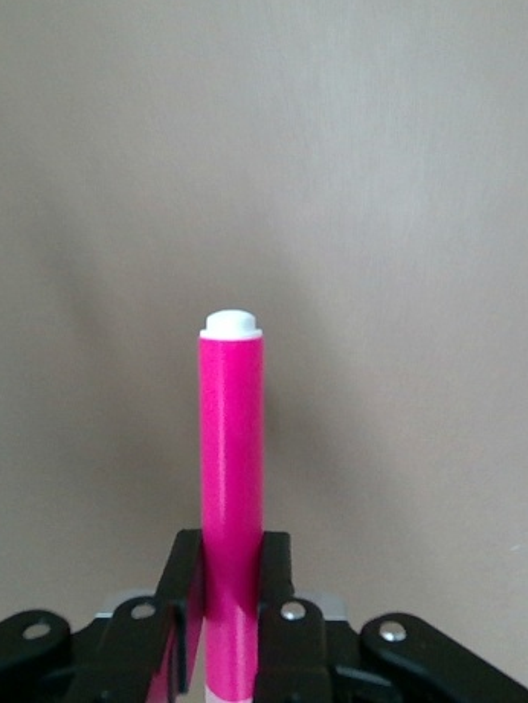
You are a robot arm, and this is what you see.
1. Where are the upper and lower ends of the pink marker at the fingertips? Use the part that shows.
[229, 310] and [233, 702]
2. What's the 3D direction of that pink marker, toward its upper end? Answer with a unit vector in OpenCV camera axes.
[0.00, -0.99, -0.14]
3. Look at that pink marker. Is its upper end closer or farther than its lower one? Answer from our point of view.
Closer.
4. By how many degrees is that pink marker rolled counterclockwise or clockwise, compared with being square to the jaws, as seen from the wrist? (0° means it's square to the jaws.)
1 degree clockwise.
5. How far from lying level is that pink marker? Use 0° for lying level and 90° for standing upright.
3 degrees.
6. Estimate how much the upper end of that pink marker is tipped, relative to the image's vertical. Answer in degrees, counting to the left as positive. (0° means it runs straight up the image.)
0
